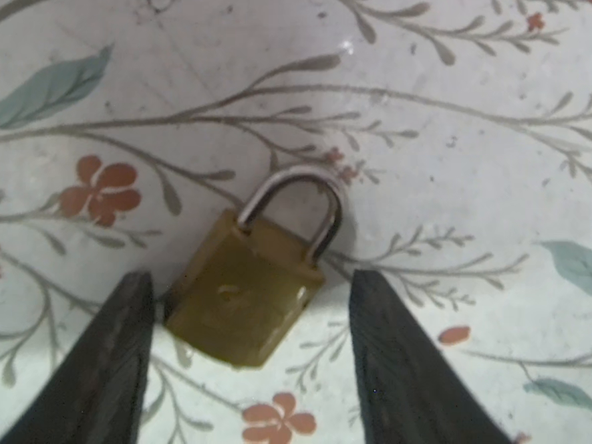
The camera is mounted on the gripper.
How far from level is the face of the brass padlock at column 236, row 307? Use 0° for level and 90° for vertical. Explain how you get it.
Normal (right, down, forward): [0.18, 0.59, -0.79]
Up: [0.20, 0.59, -0.78]
Result: 1 degree

